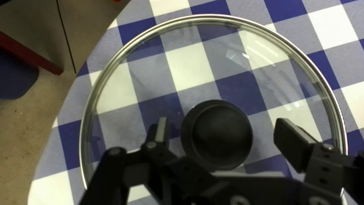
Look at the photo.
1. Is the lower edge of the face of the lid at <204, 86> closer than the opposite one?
yep
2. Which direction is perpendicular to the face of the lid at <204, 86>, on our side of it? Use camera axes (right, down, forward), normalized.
[0.01, -0.15, -0.99]
